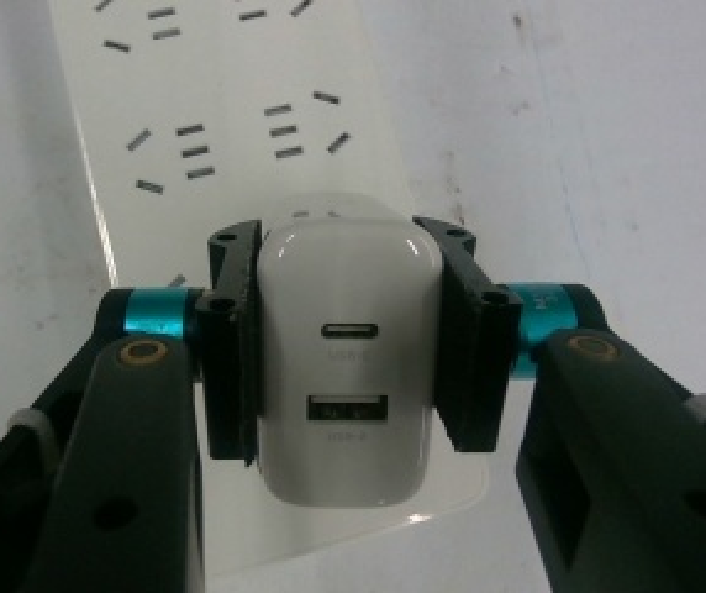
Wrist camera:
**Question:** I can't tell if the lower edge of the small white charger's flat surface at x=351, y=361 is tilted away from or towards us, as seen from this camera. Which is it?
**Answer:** Away

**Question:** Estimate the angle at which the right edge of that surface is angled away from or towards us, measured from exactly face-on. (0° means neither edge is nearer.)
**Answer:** Away by 6 degrees

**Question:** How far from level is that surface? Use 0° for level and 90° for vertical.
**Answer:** 20 degrees

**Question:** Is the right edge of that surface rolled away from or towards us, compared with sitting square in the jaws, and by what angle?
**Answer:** 0 degrees

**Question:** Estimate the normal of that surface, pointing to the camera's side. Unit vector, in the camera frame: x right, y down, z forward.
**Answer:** [0.11, 0.23, -0.97]

